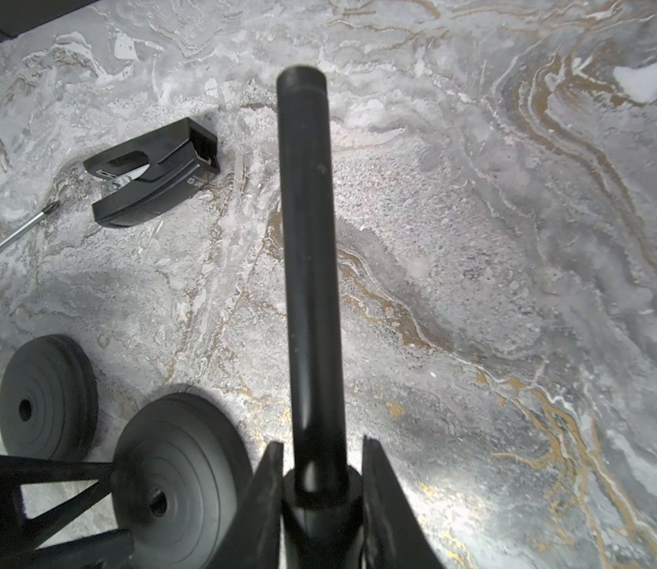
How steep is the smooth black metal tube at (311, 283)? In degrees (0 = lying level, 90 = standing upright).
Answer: 6 degrees
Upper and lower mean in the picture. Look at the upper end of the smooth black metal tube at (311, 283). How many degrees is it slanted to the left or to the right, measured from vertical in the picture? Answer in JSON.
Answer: {"direction": "left", "degrees": 2}
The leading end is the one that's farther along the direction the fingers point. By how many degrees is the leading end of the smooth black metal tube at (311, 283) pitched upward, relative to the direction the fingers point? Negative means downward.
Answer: 65
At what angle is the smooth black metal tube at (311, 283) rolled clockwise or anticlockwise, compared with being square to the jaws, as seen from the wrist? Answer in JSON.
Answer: {"direction": "anticlockwise", "degrees": 3}
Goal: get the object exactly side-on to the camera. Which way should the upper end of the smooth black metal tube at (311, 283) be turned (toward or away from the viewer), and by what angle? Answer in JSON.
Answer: {"turn": "away", "degrees": 2}
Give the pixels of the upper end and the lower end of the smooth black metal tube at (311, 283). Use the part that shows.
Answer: (304, 66) and (318, 502)
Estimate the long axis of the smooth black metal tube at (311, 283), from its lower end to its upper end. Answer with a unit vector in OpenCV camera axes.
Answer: (-0.04, -1.00, -0.04)
